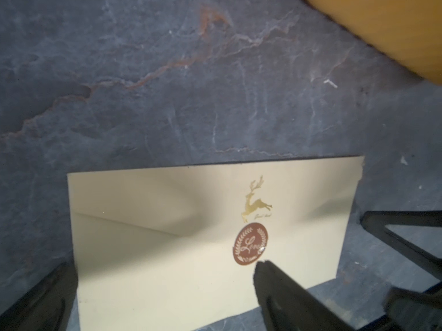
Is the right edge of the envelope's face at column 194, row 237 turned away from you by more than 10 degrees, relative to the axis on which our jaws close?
yes
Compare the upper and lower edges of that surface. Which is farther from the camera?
lower
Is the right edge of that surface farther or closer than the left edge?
farther
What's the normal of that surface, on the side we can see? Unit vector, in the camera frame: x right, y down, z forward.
[0.57, 0.25, -0.78]
